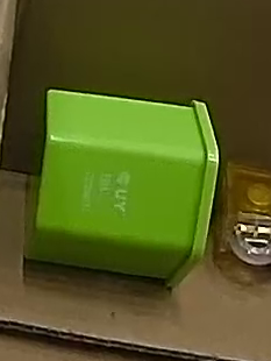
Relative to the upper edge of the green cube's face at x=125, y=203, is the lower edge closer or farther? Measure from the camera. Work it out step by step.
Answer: Normal (right, down, forward): x=0.16, y=0.14, z=-0.98
Result: farther
